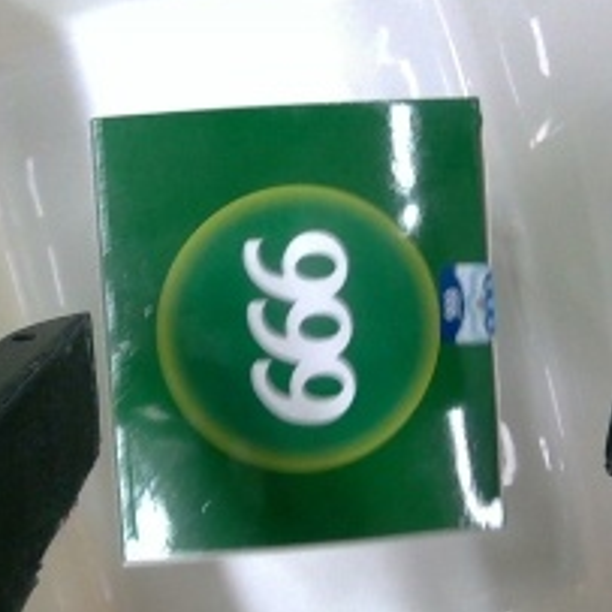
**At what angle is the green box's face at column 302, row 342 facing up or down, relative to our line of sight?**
down by 3°

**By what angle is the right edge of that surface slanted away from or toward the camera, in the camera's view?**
away by 4°

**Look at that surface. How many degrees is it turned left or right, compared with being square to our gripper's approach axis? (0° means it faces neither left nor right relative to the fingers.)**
right by 2°

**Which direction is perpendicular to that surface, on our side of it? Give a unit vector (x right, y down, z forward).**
(0.07, -0.01, -1.00)

